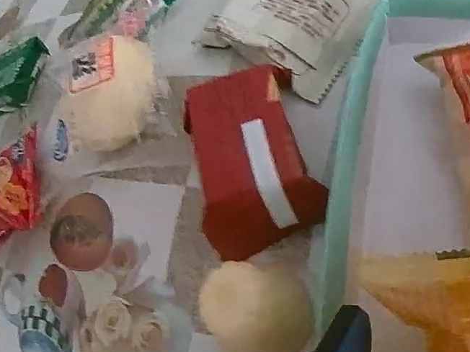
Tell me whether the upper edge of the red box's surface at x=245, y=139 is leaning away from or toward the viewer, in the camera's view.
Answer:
away from the viewer
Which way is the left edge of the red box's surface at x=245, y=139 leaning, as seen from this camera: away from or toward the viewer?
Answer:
away from the viewer
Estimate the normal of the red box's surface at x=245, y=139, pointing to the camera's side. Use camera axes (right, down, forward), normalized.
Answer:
[-0.29, -0.47, -0.83]
